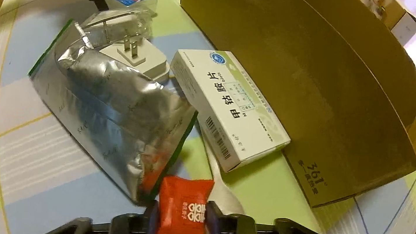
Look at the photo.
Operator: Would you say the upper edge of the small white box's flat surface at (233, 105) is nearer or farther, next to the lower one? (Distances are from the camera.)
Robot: Farther
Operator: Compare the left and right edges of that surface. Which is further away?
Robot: Right
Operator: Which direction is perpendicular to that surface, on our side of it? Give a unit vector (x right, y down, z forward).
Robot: x=0.33, y=-0.54, z=-0.78
